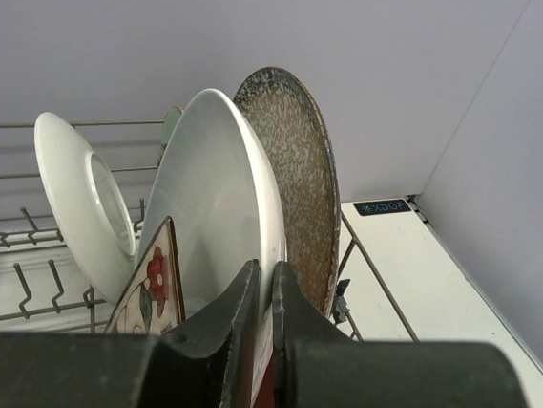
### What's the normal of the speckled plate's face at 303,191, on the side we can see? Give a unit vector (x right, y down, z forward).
x=-0.92, y=-0.02, z=-0.39

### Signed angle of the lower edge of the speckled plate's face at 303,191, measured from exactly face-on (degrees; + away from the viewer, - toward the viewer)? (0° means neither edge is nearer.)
-5

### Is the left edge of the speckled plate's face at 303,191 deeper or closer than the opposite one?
Deeper

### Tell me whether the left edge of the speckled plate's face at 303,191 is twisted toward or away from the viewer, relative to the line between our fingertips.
Away from the viewer

